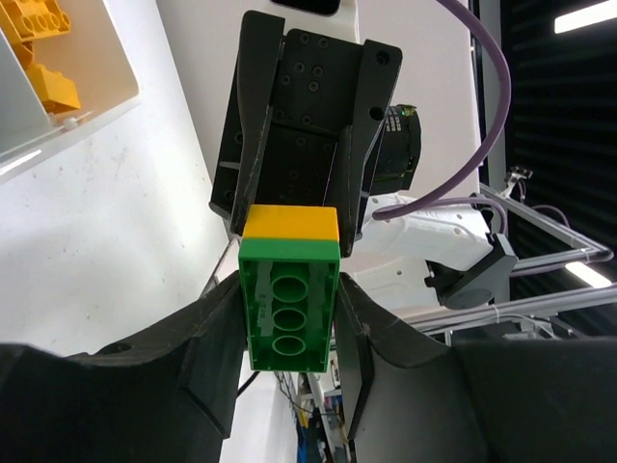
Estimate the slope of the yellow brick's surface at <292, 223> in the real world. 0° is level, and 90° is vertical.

77°

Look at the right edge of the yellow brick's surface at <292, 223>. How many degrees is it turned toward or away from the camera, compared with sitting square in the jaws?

away by 2°

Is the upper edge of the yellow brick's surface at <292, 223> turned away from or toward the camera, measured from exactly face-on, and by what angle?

away by 51°

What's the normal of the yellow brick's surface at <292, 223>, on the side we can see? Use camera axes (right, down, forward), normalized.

x=0.03, y=-0.77, z=-0.64

